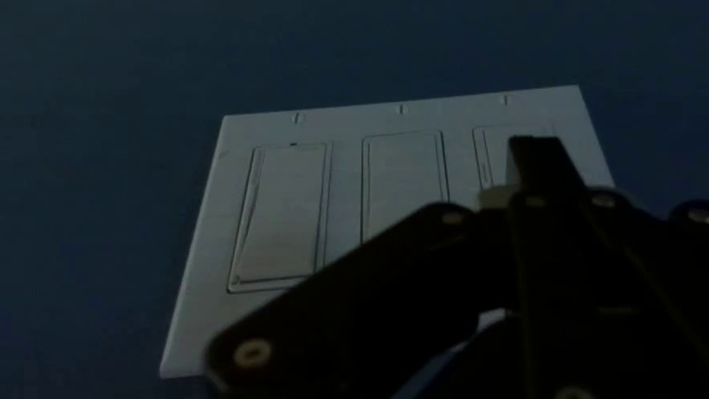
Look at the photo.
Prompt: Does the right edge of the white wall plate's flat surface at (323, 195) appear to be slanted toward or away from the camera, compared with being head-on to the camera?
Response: toward

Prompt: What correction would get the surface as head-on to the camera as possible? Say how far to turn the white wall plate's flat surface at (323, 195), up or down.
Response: turn it 38° down

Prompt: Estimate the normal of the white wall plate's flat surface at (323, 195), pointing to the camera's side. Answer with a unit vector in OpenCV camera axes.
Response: x=-0.16, y=-0.60, z=-0.79

